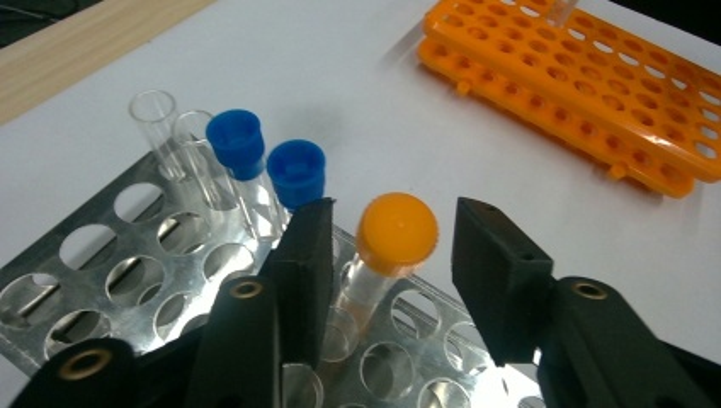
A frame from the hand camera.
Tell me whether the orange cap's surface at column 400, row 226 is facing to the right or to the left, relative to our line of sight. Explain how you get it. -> Normal (right, down, forward): x=0.11, y=-0.44, z=-0.89
Result: right
